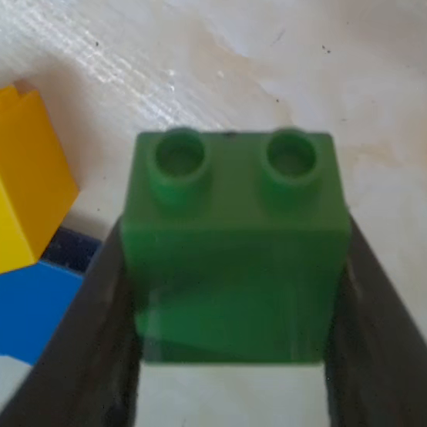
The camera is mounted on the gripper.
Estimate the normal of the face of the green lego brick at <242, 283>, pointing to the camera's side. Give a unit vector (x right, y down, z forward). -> (-0.05, 0.76, -0.65)
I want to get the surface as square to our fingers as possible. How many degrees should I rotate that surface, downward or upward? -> turn it 2 degrees downward
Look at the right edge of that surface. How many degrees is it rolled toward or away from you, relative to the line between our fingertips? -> 1 degree toward me
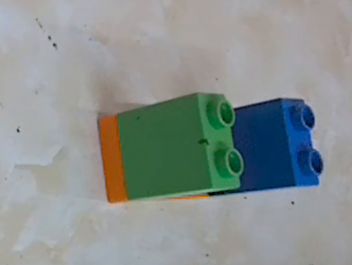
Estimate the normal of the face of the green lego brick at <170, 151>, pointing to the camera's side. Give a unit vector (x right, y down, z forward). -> (-0.64, 0.04, -0.77)
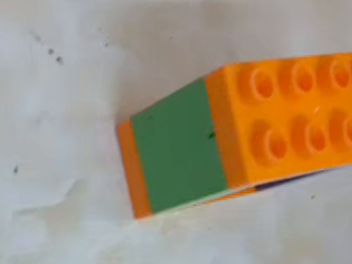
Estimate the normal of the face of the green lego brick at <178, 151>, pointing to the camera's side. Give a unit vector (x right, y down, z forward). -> (-0.78, 0.09, -0.62)
